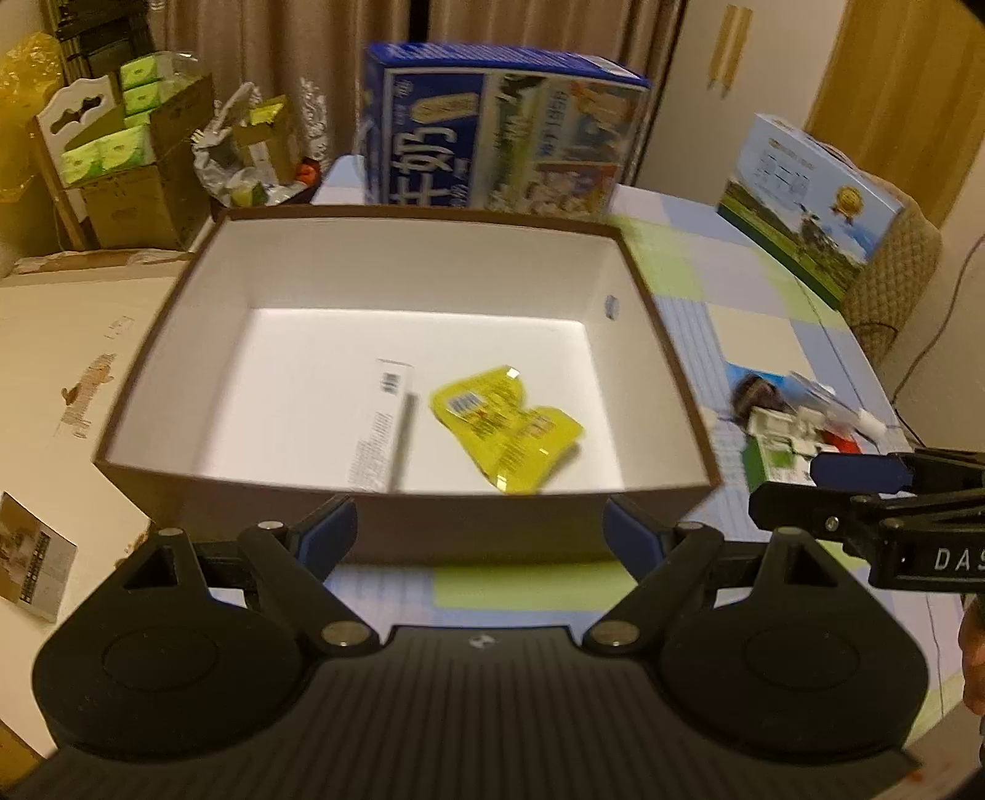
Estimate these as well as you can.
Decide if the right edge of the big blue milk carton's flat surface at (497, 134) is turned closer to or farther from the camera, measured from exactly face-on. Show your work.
Normal (right, down, forward): (0.36, 0.79, -0.50)
Result: Farther from the camera

